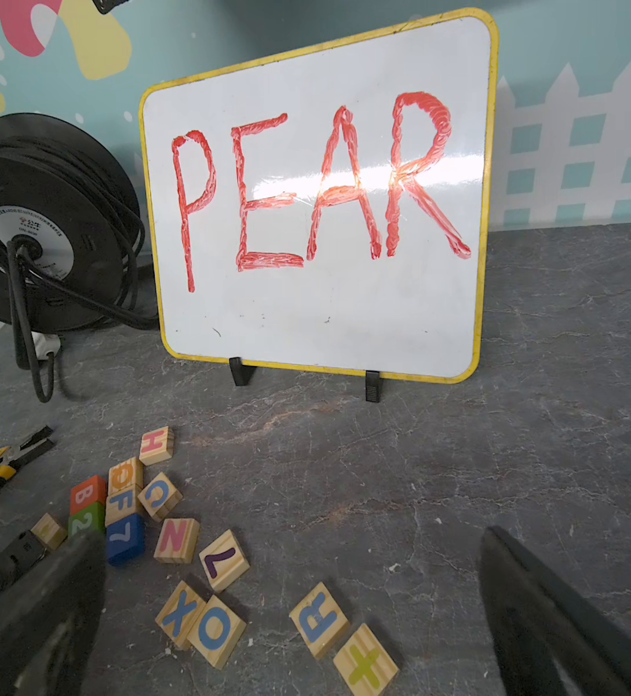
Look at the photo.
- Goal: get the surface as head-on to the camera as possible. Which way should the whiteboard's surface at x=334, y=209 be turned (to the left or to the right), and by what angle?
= turn it 16 deg right
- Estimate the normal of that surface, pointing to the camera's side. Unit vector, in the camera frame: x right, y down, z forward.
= x=-0.32, y=0.23, z=-0.92
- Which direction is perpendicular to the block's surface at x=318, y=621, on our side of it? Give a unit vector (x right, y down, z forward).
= x=-0.19, y=-0.69, z=-0.70
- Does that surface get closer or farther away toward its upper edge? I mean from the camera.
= farther away
